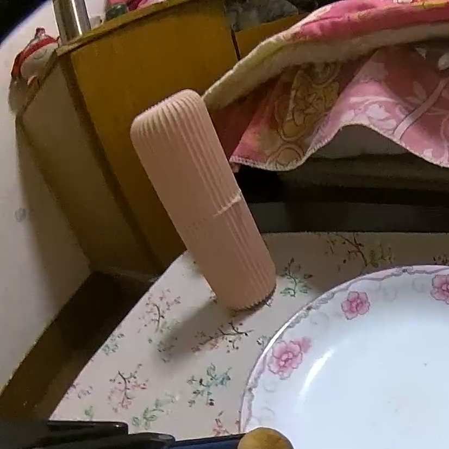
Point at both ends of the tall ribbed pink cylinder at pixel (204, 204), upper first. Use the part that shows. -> (159, 103) and (257, 304)
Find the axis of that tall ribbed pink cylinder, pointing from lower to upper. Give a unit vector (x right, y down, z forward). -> x=-0.44, y=-0.81, z=-0.38
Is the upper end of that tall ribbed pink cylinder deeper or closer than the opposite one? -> closer
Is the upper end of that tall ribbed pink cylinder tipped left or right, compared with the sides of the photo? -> left
